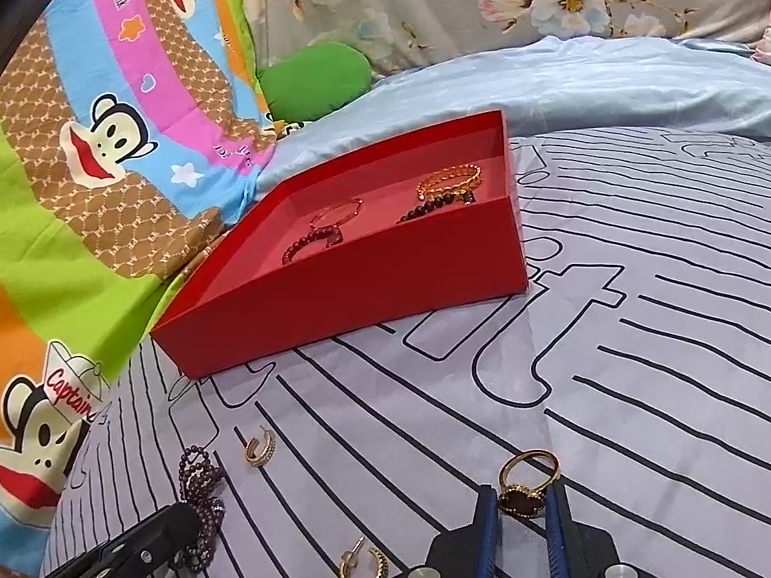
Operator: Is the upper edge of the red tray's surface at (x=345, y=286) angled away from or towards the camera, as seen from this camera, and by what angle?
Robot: Towards by 38 deg
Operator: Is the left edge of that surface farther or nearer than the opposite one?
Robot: Farther
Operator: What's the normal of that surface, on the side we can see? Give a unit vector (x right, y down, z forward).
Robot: [-0.17, 0.60, -0.78]
